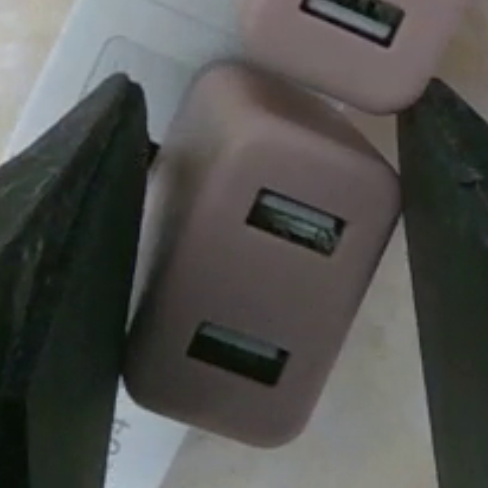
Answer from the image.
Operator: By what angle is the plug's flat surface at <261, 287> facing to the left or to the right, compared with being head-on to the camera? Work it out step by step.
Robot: Normal (right, down, forward): [0.01, 0.38, -0.92]
Result: 2 degrees to the right
